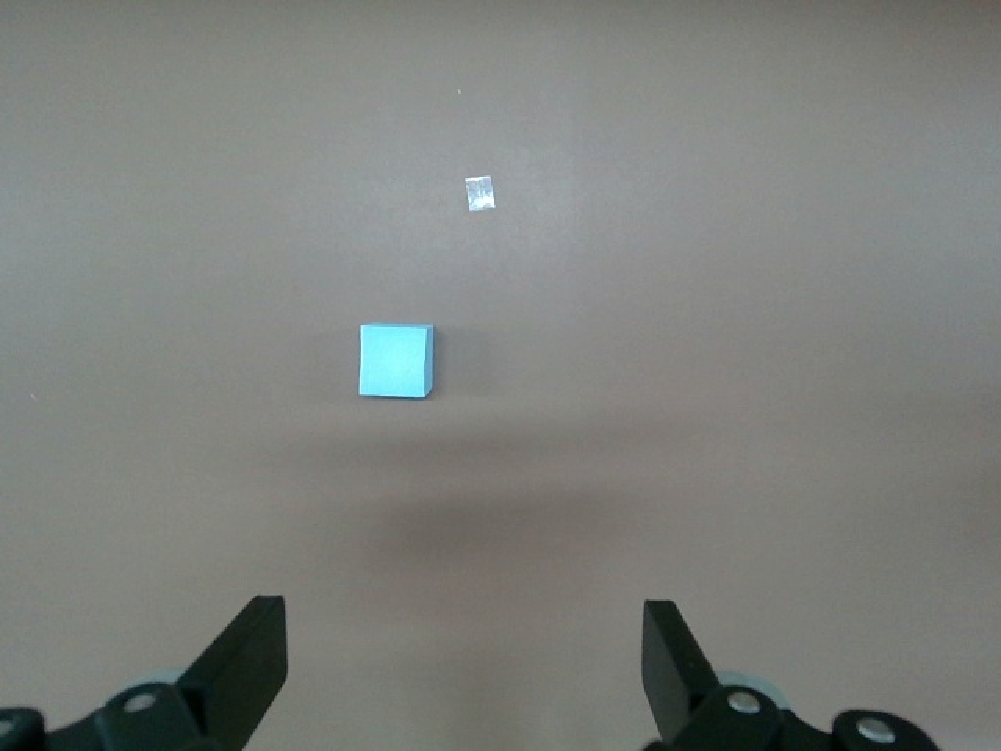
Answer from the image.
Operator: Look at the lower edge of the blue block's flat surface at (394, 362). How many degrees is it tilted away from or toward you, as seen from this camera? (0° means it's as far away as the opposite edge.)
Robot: Away by 3 degrees.
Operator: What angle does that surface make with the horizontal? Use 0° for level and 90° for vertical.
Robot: 5 degrees.
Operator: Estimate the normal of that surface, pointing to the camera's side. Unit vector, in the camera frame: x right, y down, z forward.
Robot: (-0.03, 0.08, -1.00)
